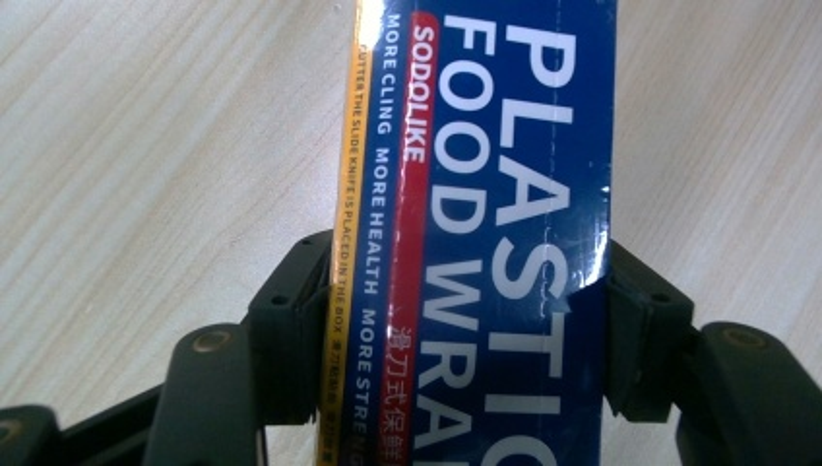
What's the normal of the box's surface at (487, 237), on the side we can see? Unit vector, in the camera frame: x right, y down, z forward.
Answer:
[0.09, -0.02, -1.00]
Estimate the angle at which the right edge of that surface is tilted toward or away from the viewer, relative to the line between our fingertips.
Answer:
Away by 5°
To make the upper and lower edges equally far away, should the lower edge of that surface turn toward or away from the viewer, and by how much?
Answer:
Turn it away from the viewer by 1°
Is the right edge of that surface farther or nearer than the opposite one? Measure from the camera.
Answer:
Farther
